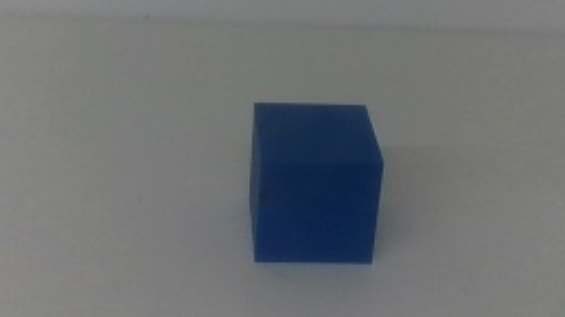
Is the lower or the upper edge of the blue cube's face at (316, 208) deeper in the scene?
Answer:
lower
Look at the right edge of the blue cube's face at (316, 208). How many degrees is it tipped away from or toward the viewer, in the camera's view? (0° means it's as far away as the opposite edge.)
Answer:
away by 5°
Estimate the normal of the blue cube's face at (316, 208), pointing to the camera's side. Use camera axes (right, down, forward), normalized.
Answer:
[0.04, 0.60, -0.80]
